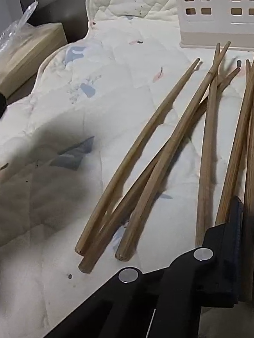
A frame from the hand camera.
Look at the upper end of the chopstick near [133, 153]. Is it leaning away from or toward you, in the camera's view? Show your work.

Ends: upper [200, 59]; lower [79, 254]
Axis, lower to upper (right, down, forward): [0.48, -0.77, 0.43]
Result: Away

